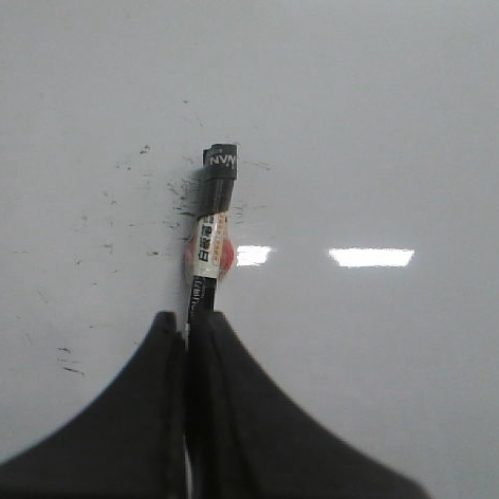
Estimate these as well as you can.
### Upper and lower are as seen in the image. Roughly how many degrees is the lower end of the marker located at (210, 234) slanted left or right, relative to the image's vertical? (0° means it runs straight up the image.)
8 deg left

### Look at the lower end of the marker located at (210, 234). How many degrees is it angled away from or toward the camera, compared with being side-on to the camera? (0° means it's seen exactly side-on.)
0 deg

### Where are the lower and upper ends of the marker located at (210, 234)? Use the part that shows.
(198, 324) and (222, 143)

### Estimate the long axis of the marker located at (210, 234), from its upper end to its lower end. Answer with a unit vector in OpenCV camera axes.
(-0.14, 0.99, 0.03)

